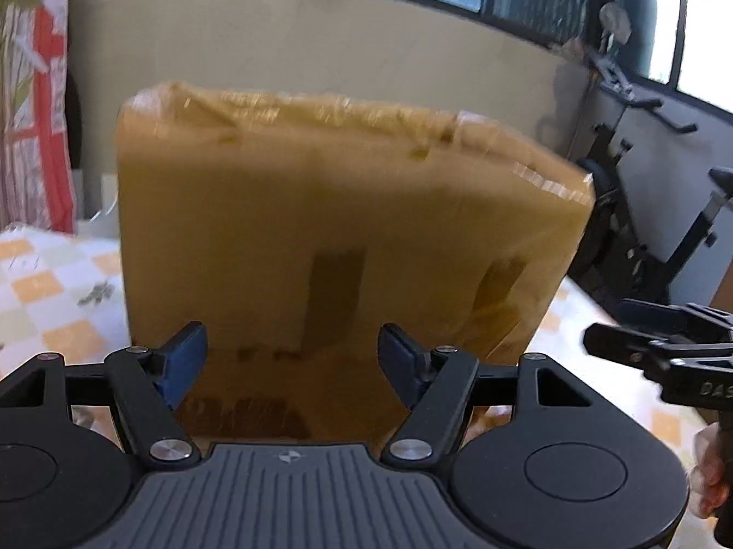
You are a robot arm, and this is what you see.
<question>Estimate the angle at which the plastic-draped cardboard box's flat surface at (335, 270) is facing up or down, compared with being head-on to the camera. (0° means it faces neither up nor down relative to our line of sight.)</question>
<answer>33 degrees down.</answer>
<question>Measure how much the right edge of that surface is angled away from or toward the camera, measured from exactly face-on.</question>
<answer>14 degrees away.</answer>
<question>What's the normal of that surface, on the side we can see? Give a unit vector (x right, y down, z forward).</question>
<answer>x=0.27, y=0.54, z=-0.80</answer>
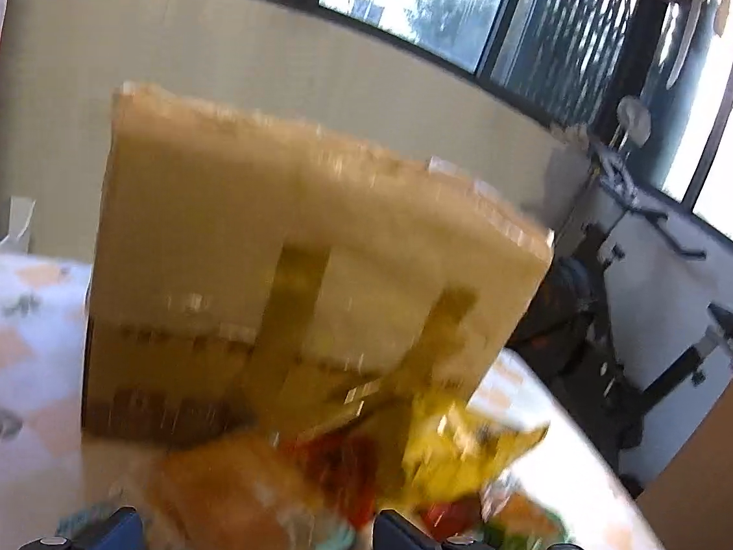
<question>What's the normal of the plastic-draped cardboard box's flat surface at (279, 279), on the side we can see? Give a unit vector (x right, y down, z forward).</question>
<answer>x=0.32, y=0.44, z=-0.84</answer>
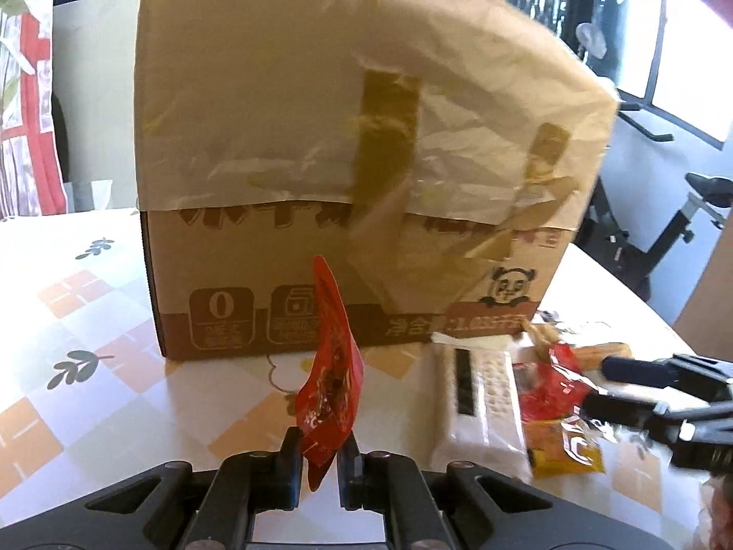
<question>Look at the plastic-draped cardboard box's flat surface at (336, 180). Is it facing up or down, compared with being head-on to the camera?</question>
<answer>Down.</answer>
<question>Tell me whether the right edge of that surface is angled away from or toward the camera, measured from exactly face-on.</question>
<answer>Away.</answer>
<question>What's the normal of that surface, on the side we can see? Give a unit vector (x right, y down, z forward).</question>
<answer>x=0.34, y=0.53, z=-0.78</answer>
